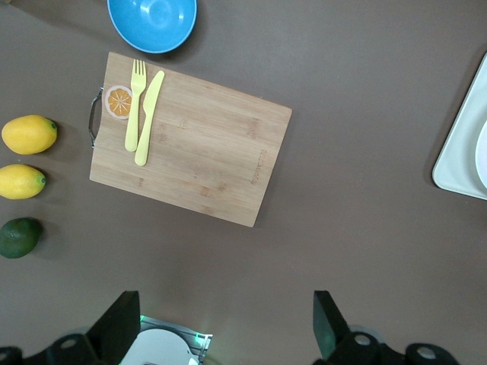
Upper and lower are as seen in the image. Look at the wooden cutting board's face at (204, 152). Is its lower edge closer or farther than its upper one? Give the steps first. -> Normal (right, down, forward): [-0.03, 0.27, -0.96]
Result: Farther.
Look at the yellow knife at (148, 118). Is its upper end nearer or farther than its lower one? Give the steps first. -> Ends: upper (156, 69); lower (140, 165)
Axis, lower to upper (right, down, forward): [0.26, -0.93, -0.26]
Result: Nearer.
